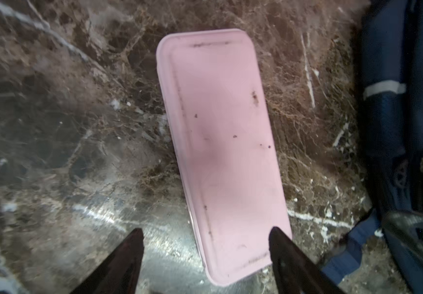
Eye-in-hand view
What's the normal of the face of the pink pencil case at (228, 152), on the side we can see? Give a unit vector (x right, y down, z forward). [0.30, 0.01, -0.95]
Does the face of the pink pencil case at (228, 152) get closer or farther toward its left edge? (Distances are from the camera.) Closer.
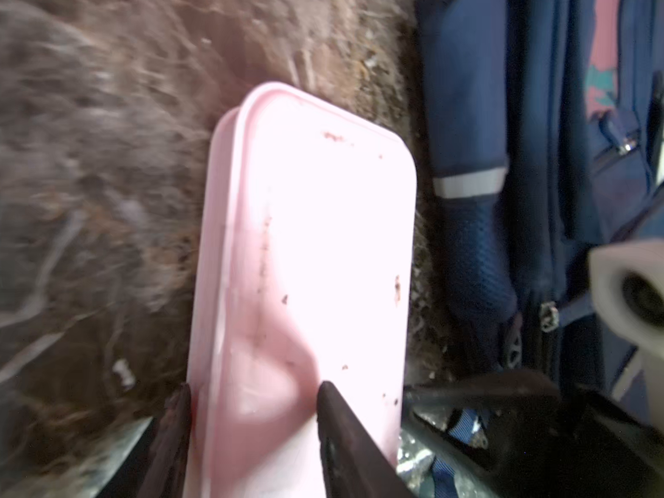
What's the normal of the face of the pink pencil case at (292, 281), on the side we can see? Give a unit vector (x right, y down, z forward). [0.66, 0.02, -0.75]
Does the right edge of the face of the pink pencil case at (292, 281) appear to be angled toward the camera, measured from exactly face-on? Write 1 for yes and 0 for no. 0
